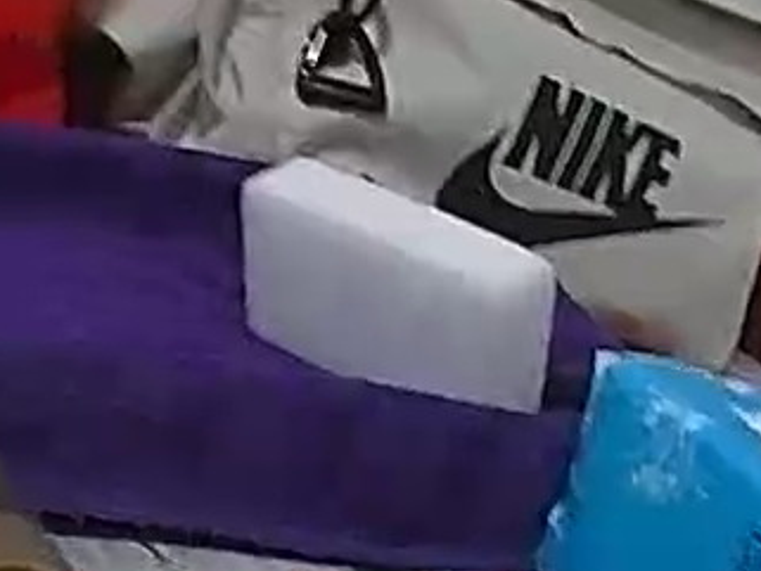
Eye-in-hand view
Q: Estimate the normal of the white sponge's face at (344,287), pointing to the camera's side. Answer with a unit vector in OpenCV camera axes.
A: x=-0.56, y=0.26, z=-0.79
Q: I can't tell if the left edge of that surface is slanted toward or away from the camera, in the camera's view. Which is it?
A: Away
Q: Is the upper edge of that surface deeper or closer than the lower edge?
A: Closer
